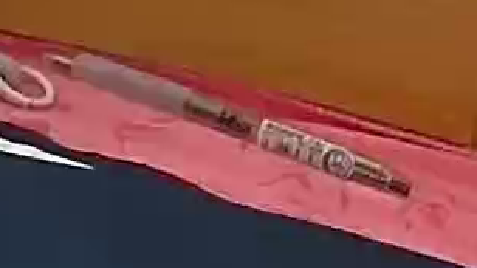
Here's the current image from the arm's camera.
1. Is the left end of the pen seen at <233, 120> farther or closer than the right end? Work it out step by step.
Ends: left <53, 55>; right <410, 191>
Axis, right to left (right, down, forward): x=-0.92, y=-0.34, z=0.21
Result: Farther
